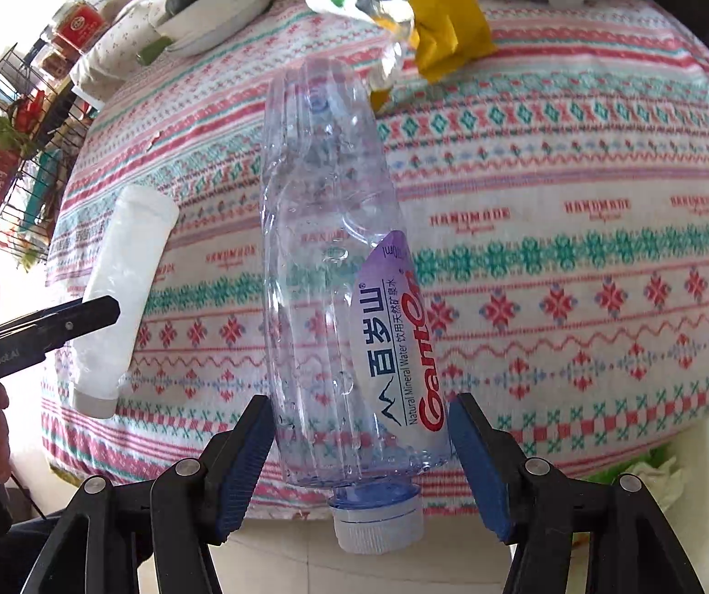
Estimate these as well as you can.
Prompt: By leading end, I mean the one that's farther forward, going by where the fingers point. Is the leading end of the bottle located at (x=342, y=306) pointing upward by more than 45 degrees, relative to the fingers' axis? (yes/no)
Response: yes

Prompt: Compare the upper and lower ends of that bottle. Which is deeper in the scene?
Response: the upper end

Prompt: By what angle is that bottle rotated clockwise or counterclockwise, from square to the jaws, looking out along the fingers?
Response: 10 degrees counterclockwise

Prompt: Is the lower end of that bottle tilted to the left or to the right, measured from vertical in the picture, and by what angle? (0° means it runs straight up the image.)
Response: 8 degrees to the right

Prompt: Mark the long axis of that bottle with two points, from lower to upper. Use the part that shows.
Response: (x=382, y=552) and (x=309, y=58)

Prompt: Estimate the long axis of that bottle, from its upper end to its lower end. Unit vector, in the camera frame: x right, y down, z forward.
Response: (0.15, 0.95, -0.28)

